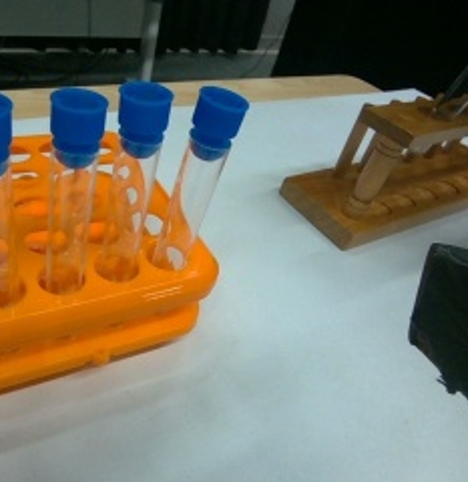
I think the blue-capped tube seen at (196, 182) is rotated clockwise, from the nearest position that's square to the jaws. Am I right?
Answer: yes
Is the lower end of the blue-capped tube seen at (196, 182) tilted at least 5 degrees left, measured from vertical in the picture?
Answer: yes
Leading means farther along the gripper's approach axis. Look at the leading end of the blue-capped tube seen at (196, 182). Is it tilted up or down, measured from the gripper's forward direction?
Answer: down
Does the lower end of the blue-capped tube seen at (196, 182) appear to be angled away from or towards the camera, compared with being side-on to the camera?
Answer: away from the camera
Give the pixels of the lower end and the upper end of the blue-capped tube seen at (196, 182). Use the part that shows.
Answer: (166, 269) and (227, 89)
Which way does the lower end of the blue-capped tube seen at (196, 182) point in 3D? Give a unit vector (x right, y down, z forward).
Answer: x=-0.32, y=0.69, z=0.65
